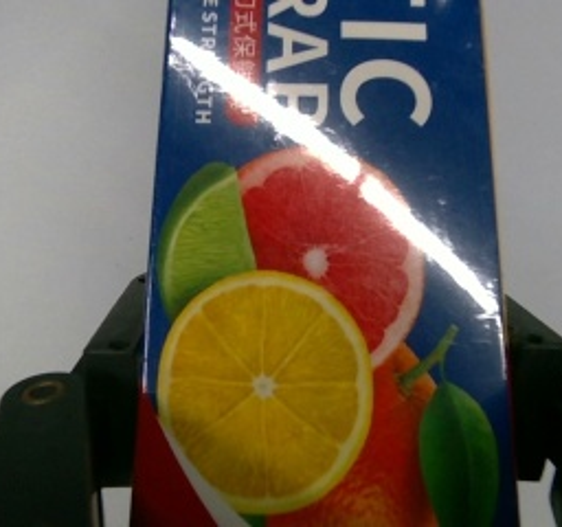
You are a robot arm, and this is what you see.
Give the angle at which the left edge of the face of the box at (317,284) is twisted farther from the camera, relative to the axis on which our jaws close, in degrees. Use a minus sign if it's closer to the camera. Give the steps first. Normal (right, down, forward): (0.03, -0.22, -0.97)
Line between the fingertips: (1.00, 0.01, 0.05)
Result: 1
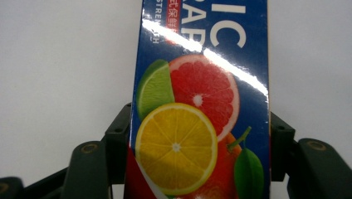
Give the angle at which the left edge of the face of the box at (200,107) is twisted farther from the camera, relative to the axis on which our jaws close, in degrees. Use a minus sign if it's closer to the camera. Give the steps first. Normal (right, down, forward): (-0.04, -0.12, -0.99)
Line between the fingertips: (1.00, 0.01, 0.01)
Result: 3
